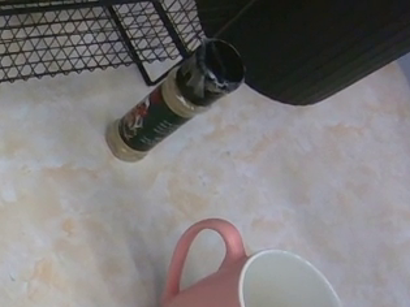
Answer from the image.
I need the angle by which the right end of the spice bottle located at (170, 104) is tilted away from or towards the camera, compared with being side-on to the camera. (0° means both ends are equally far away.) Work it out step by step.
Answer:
Ends: right (235, 49); left (112, 153)
Axis, left to right (right, down, forward): (0.67, -0.49, -0.56)
Result: Towards by 34°.
